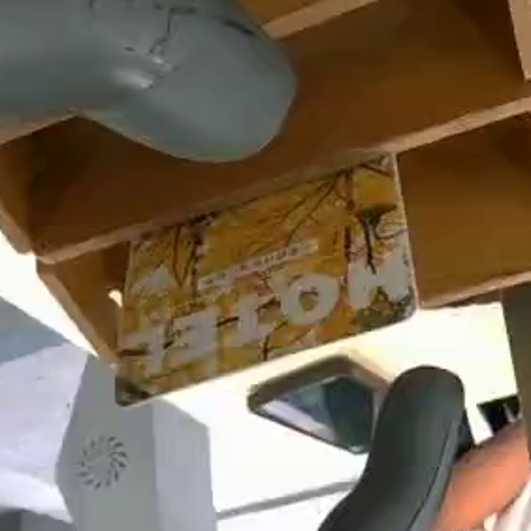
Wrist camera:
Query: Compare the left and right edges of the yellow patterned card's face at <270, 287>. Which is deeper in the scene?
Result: the left edge
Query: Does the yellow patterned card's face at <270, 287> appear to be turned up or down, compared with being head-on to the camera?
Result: up
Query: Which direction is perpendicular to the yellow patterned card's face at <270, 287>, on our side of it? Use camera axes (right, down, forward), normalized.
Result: (-0.44, -0.62, -0.65)
